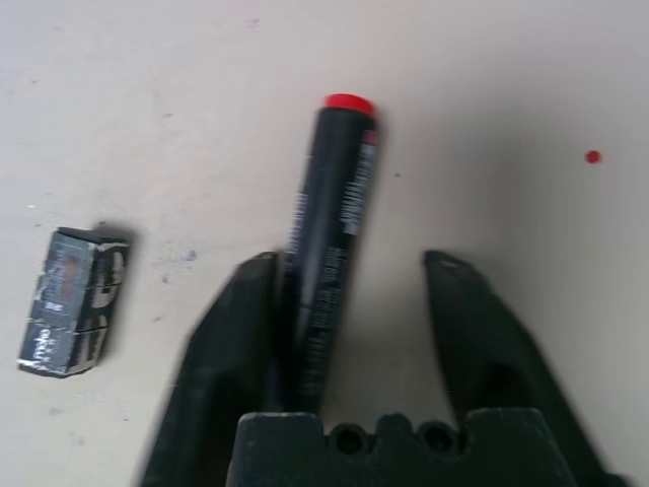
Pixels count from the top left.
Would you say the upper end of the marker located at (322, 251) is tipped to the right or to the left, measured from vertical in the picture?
To the right
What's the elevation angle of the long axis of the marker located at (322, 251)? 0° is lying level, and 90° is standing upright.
2°
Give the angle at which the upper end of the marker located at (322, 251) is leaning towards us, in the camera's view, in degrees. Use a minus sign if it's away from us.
-5
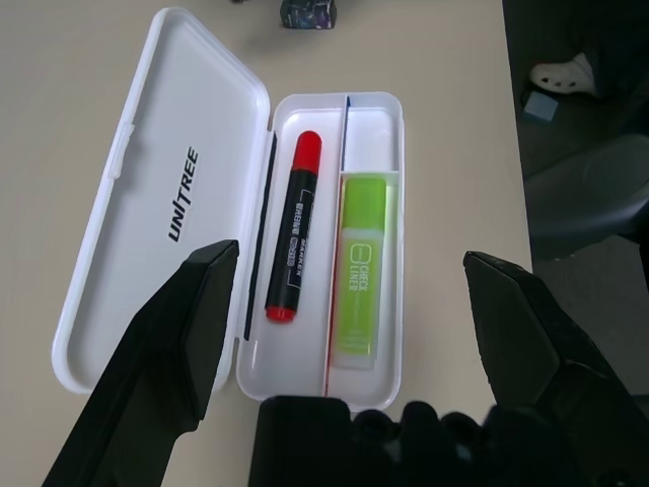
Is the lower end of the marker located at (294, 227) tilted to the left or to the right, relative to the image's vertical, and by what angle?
To the left by 11°
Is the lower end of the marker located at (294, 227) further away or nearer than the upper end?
Nearer
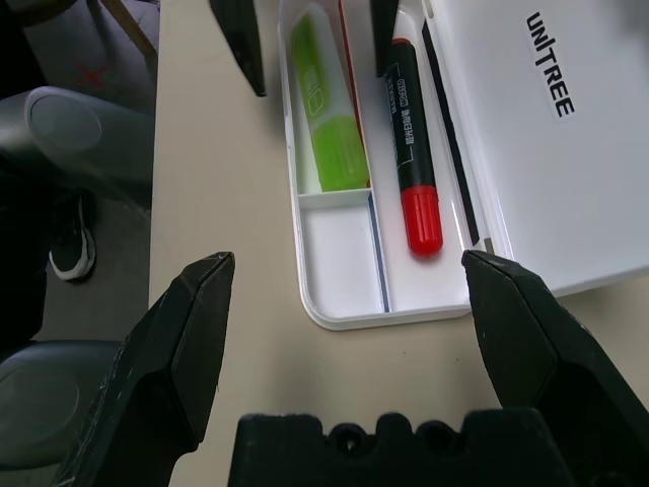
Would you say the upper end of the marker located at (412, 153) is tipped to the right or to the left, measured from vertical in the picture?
To the left
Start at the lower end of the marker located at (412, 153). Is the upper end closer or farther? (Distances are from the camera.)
Farther
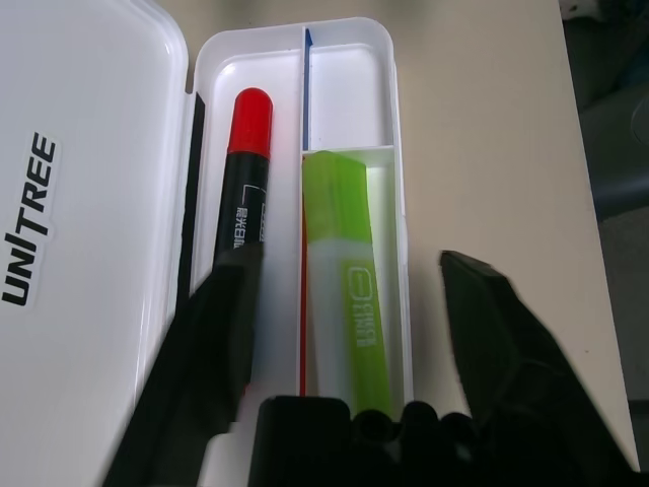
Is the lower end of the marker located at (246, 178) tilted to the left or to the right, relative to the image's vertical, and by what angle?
To the left by 7°
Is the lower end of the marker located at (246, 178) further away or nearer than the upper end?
Nearer
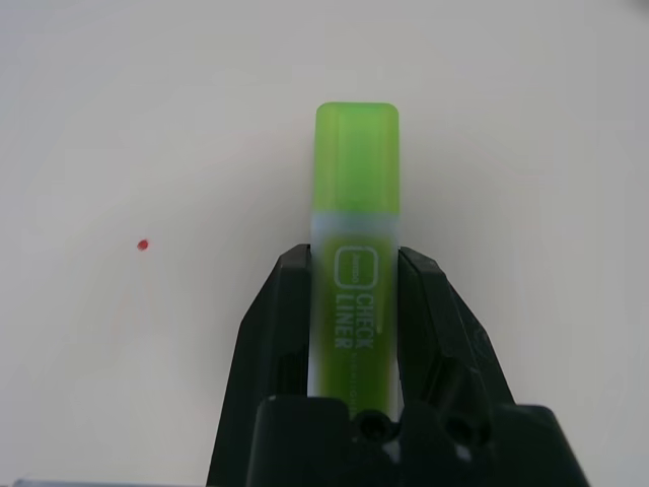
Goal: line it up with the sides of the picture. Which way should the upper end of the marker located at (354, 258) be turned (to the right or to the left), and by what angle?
0°
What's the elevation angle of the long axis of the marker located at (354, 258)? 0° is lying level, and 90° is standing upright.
7°
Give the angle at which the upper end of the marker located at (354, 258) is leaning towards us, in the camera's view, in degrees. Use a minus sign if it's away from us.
-5
